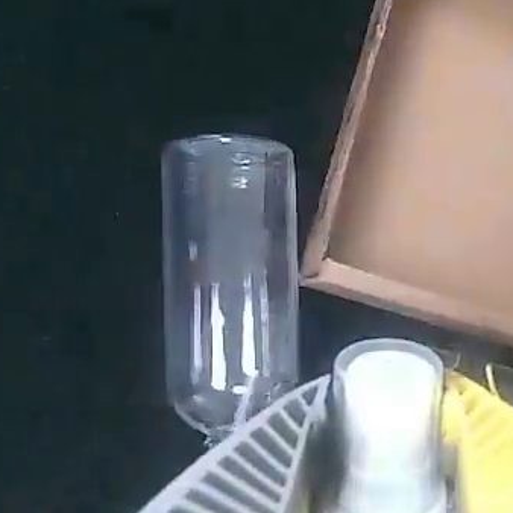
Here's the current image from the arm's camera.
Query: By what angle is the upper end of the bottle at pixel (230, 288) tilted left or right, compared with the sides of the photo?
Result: Right by 1 degree.
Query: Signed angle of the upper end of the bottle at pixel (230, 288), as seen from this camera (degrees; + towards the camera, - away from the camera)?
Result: -2
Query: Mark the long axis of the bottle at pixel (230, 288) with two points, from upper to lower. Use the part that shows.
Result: (233, 135) and (227, 440)
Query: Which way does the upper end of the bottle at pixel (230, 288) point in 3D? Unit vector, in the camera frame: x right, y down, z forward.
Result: x=0.03, y=-1.00, z=0.09
